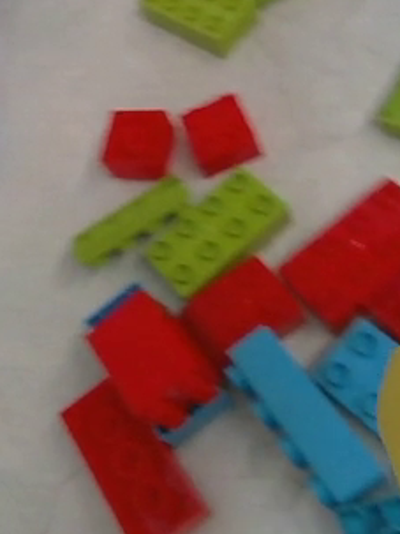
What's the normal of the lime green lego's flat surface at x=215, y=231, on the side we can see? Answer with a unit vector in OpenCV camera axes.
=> [-0.23, -0.35, -0.91]
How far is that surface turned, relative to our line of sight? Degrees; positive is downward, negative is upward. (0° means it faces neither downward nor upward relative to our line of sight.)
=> -24
